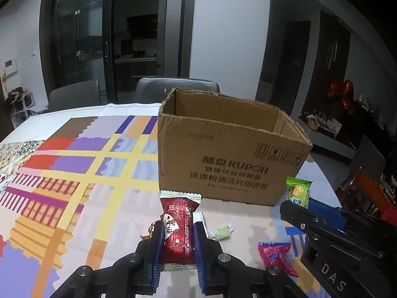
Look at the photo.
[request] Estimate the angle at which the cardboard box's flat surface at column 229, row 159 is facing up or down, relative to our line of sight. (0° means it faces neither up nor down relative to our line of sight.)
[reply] 38° down.
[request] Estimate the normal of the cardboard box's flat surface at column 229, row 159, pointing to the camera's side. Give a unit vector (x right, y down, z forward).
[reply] (-0.06, 0.57, -0.82)
